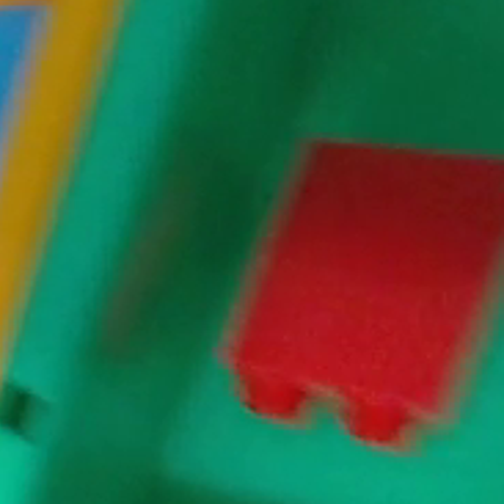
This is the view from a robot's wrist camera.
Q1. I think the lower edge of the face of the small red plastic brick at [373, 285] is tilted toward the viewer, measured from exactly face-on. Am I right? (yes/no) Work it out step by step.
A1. Normal (right, down, forward): (-0.14, -0.22, -0.97)
Result: yes

